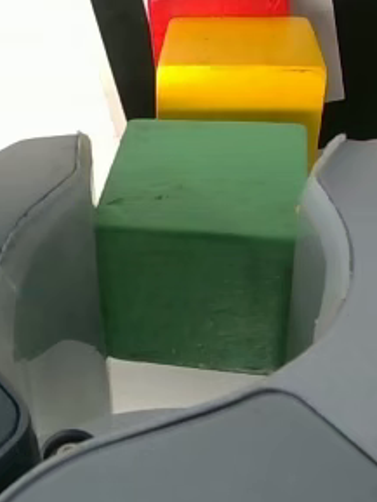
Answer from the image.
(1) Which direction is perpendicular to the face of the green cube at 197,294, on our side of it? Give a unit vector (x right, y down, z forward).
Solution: x=-0.09, y=0.48, z=-0.87
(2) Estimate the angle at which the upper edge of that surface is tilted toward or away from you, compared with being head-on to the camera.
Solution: Toward by 32 deg.
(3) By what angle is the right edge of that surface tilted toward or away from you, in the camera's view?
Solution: Toward by 6 deg.
